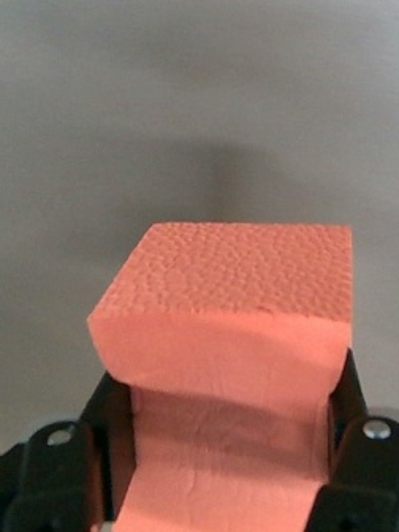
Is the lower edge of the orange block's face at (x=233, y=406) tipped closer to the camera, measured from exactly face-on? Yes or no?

no

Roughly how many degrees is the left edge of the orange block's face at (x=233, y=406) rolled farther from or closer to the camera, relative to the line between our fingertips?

farther by 4 deg

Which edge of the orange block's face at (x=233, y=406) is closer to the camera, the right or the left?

right

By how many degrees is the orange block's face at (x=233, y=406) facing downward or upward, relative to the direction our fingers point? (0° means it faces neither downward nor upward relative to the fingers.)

down by 7 deg

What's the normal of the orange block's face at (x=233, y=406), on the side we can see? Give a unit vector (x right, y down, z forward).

x=-0.17, y=0.41, z=-0.90

